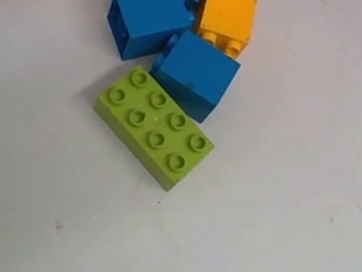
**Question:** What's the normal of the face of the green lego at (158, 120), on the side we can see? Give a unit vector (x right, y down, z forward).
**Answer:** [0.19, -0.25, -0.95]

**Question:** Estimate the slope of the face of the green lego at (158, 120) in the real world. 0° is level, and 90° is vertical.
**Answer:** 4 degrees.

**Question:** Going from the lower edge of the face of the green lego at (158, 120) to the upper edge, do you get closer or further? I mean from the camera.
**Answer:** Further.

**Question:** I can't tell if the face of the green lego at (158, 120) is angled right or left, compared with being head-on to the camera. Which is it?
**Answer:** Right.

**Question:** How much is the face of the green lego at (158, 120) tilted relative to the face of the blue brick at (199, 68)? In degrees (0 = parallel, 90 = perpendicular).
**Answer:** 2 degrees.

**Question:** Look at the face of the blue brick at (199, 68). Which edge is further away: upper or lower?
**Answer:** Upper.

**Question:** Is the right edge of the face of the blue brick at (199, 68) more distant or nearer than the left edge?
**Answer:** More distant.

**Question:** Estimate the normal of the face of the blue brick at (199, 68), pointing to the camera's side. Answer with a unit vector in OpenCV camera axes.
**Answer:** [0.20, -0.28, -0.94]

